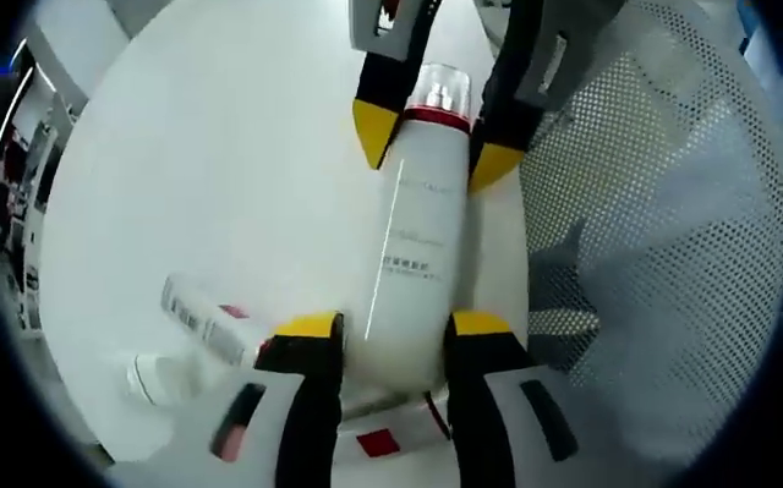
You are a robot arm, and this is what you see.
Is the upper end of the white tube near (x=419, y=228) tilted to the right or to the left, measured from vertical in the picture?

To the right

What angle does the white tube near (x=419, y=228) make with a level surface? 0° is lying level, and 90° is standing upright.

2°

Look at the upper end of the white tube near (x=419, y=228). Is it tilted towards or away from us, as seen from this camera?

Away from us

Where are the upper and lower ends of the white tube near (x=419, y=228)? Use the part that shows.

(x=442, y=65) and (x=389, y=389)

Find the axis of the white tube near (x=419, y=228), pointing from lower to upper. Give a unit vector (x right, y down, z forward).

(0.19, -0.97, 0.16)

